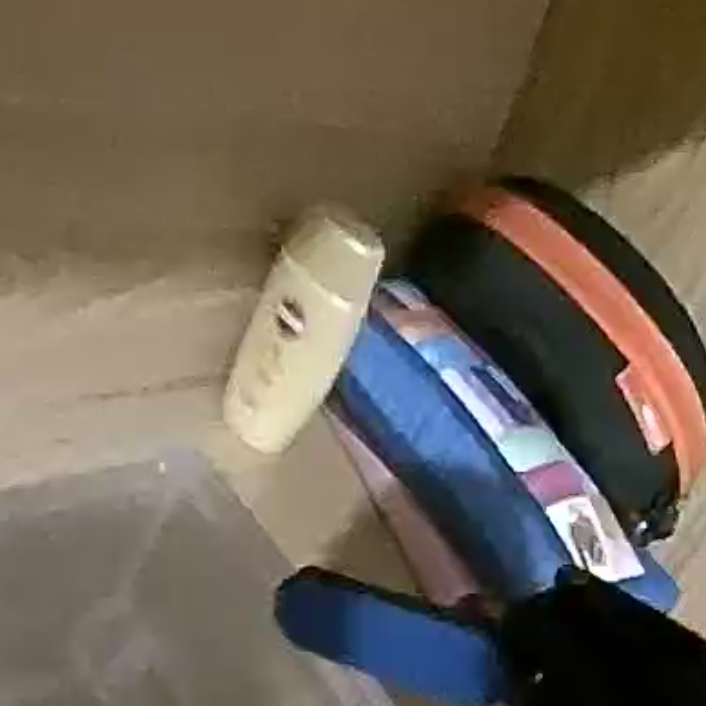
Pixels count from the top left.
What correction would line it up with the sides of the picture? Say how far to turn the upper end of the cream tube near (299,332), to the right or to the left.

turn it 24 deg to the left

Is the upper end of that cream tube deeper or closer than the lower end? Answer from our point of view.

closer

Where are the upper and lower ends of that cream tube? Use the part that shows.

(350,212) and (244,449)

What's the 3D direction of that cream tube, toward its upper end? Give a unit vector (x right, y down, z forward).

[0.43, -0.80, -0.42]

